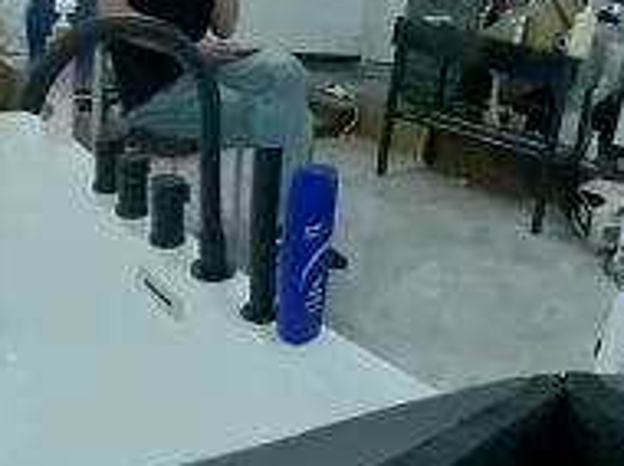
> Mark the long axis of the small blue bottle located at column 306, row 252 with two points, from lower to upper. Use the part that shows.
column 298, row 343 and column 318, row 164
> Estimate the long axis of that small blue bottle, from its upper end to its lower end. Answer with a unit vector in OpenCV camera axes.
[-0.10, 0.88, 0.45]
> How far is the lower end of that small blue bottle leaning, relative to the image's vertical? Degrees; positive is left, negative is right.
6
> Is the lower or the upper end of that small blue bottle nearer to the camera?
the upper end
